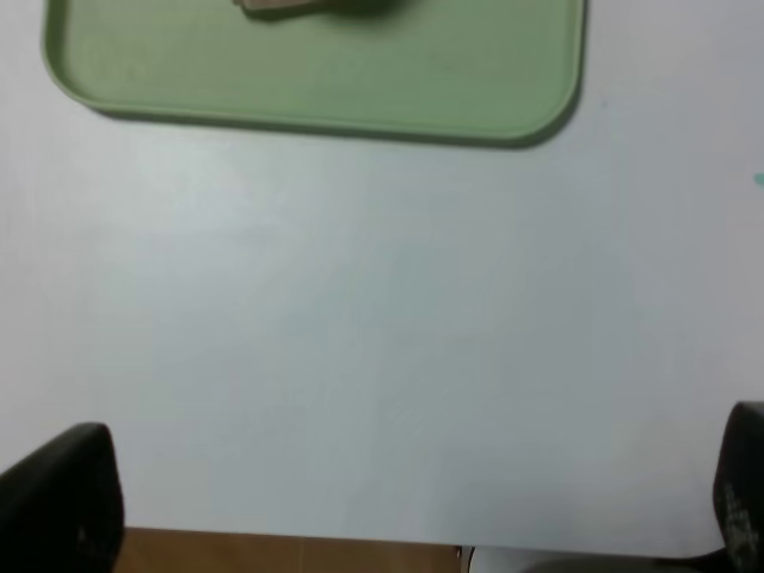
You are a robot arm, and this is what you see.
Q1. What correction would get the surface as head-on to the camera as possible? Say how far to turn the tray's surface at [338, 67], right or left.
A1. Turn it right by 7 degrees

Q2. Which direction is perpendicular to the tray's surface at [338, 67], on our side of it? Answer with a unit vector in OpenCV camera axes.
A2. x=-0.06, y=-0.06, z=-1.00

